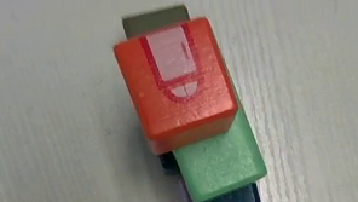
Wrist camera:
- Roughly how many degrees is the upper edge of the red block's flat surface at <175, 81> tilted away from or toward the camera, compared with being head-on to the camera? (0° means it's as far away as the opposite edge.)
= 16 deg away from the camera
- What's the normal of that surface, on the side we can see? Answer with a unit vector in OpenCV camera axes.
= (-0.01, -0.24, -0.97)
